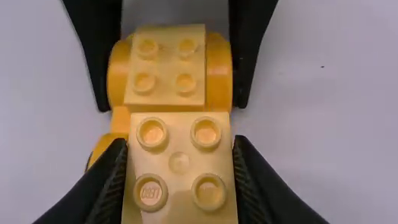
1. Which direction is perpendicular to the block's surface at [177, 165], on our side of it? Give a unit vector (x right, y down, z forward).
[0.07, -0.33, -0.94]
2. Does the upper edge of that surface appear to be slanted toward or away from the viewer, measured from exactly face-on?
away
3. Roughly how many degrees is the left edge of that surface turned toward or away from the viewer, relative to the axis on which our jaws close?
toward by 2°
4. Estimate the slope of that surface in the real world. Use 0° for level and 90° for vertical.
5°
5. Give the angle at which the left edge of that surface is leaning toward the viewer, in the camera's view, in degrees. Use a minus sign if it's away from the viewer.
0
